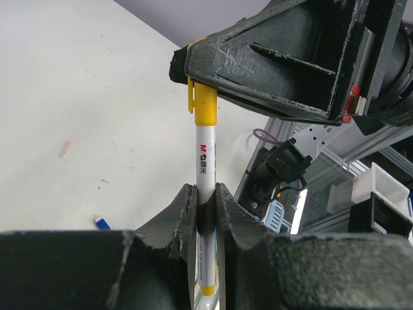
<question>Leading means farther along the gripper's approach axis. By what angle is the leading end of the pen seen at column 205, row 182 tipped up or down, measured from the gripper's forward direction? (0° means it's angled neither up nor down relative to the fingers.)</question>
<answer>up by 54 deg</answer>
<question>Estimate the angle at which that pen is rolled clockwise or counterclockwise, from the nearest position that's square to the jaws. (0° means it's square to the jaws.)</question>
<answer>0 deg</answer>
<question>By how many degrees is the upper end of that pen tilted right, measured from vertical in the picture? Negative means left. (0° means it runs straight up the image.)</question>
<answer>0</answer>
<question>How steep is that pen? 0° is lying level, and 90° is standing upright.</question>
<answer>43 deg</answer>
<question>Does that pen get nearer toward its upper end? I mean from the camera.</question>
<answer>yep</answer>
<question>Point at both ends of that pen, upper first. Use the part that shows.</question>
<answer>column 205, row 77 and column 206, row 295</answer>
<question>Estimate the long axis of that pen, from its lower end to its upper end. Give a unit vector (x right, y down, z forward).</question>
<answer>[0.00, -0.97, -0.24]</answer>
